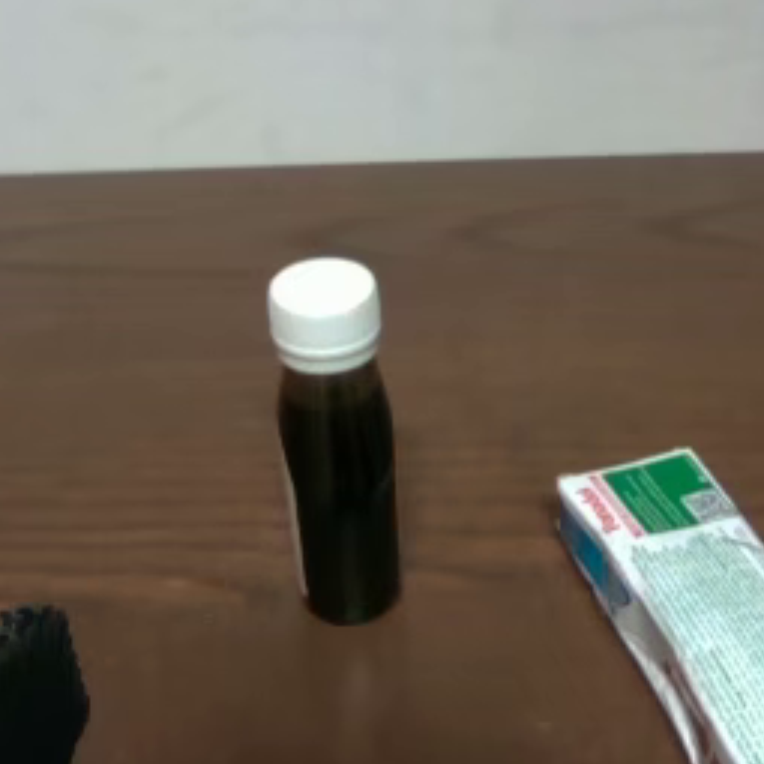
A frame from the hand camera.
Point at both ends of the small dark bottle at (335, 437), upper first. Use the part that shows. (316, 259) and (356, 623)
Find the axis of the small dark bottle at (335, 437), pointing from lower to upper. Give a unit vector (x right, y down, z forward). [-0.07, -0.86, -0.51]
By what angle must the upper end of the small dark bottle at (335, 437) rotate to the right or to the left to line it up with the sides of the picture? Turn it right by 6°
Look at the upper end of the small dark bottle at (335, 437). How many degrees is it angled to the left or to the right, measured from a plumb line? 0°
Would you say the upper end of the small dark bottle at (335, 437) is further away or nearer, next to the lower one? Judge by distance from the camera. Nearer
